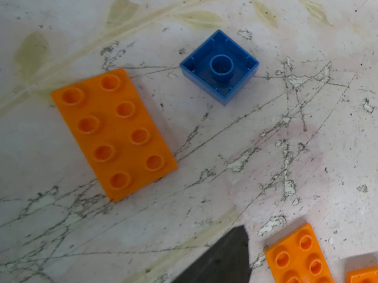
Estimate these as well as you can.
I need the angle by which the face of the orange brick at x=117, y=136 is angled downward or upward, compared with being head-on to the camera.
9° upward
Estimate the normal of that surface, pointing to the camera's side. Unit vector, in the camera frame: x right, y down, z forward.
x=-0.06, y=-0.13, z=-0.99
